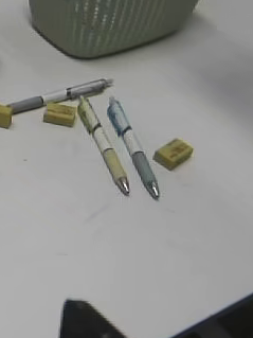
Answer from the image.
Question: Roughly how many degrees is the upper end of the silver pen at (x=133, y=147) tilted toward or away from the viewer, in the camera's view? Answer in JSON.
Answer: {"direction": "away", "degrees": 42}

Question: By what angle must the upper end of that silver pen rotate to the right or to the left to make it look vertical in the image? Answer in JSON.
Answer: {"turn": "right", "degrees": 27}

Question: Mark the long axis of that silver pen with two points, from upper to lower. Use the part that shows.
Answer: (x=108, y=98) and (x=159, y=198)

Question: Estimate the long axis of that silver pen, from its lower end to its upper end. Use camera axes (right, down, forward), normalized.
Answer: [-0.32, -0.69, 0.65]

